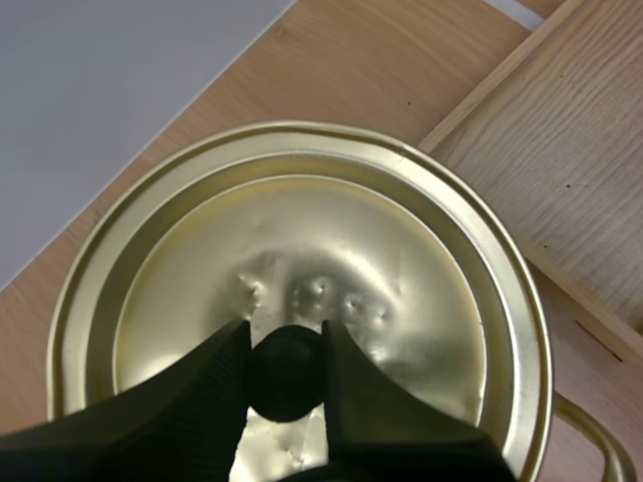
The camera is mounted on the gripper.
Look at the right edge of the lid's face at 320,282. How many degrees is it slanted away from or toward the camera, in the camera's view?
3 degrees toward

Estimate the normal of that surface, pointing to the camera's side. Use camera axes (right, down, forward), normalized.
x=-0.06, y=-0.04, z=-1.00

